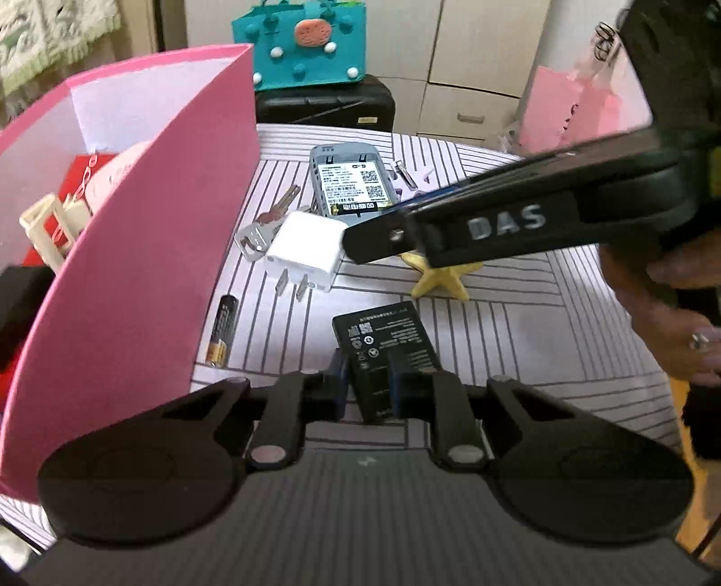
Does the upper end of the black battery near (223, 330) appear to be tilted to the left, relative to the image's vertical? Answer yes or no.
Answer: no
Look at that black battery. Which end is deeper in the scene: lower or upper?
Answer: the upper end
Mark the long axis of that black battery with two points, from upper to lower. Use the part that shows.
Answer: (231, 295) and (215, 366)
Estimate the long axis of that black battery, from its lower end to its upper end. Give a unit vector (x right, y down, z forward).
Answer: x=0.02, y=-0.83, z=0.56
